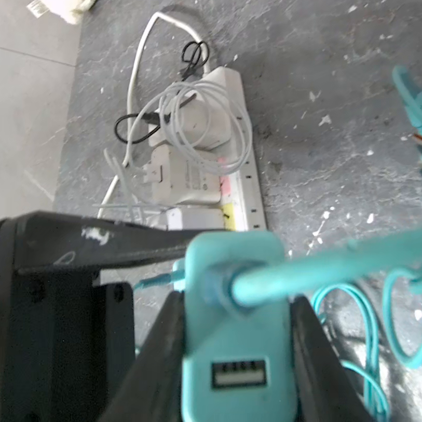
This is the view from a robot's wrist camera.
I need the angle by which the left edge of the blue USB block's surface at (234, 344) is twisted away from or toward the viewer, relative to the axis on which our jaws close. 0 degrees
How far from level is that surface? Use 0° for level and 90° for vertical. 44 degrees
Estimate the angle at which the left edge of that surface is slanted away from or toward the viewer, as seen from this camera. 1 degree away from the viewer
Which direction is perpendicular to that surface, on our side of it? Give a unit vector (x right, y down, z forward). [-0.08, 0.00, -1.00]
